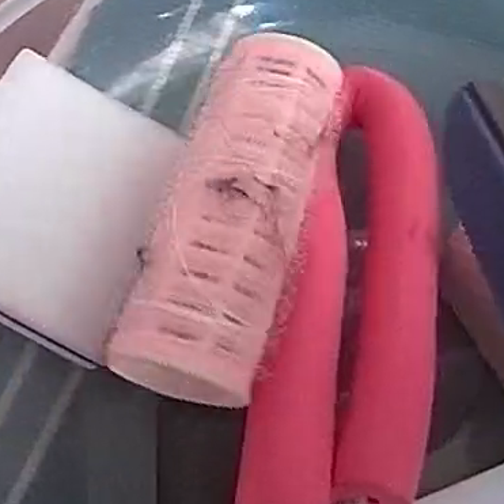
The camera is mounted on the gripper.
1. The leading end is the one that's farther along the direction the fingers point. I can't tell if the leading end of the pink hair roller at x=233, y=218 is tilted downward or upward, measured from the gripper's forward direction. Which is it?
up
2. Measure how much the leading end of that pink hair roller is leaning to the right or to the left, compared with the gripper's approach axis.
19 deg right
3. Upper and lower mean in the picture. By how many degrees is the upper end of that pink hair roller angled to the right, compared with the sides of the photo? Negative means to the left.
17
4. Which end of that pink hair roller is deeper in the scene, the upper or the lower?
upper
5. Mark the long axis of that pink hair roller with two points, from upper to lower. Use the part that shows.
x=286, y=34 and x=176, y=399
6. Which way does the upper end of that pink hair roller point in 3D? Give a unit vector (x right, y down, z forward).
(0.25, -0.92, 0.30)
